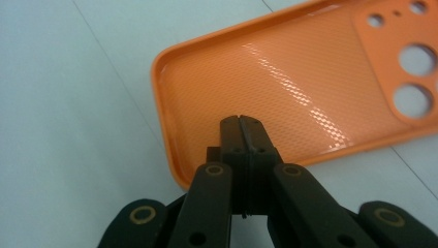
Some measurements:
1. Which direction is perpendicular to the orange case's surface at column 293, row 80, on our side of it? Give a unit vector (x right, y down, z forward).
(-0.13, -0.14, -0.98)
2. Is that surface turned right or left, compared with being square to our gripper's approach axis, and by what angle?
Left by 9°.
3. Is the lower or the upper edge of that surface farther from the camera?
Upper.
